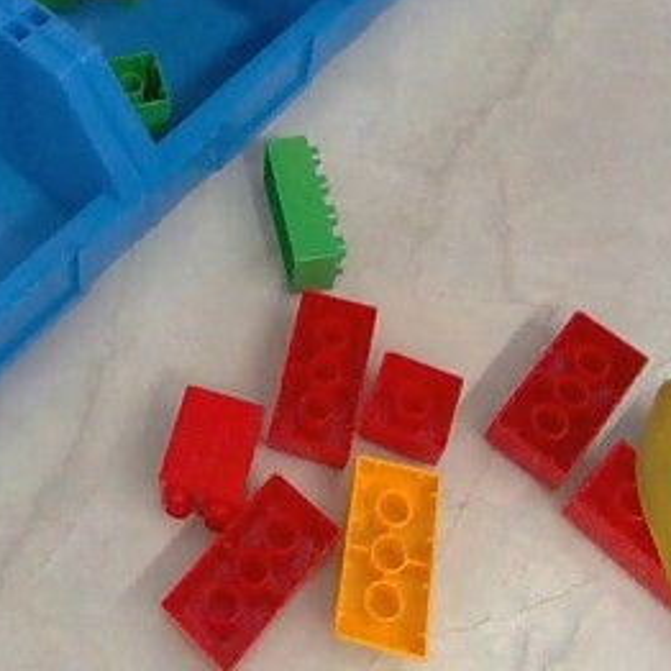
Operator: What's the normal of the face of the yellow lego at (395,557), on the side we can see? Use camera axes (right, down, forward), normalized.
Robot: [0.10, -0.39, -0.91]
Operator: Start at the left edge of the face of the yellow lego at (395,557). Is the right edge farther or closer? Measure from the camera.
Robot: Farther
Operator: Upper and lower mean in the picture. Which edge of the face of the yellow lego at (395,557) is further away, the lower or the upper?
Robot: Upper
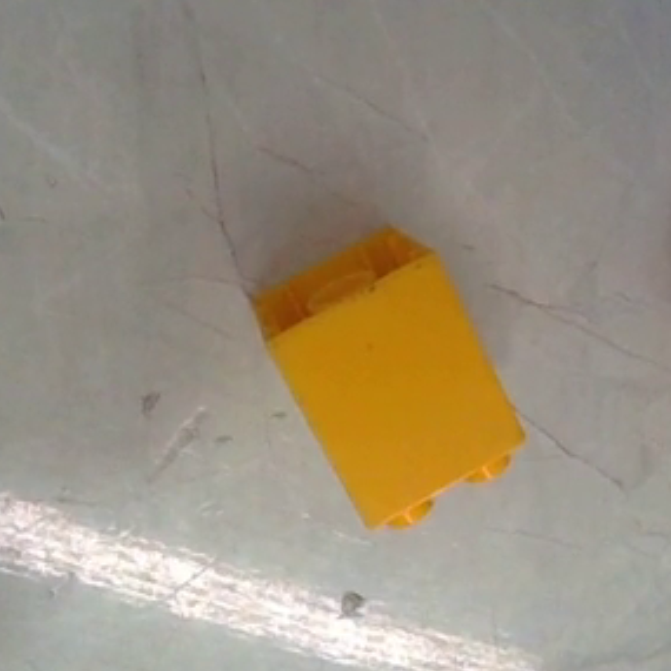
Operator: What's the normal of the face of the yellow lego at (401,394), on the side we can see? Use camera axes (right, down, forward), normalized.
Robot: [0.15, 0.25, -0.96]
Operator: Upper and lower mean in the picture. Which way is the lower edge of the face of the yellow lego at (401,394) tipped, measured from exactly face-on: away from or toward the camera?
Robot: Away
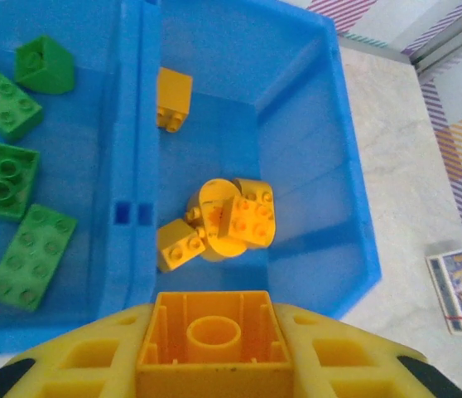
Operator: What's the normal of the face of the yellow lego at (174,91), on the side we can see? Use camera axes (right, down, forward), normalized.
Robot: [0.44, -0.26, -0.86]
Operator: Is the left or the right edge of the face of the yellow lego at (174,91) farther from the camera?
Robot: Right
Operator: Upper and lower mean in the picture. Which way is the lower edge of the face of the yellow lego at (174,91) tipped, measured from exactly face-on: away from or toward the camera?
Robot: Toward
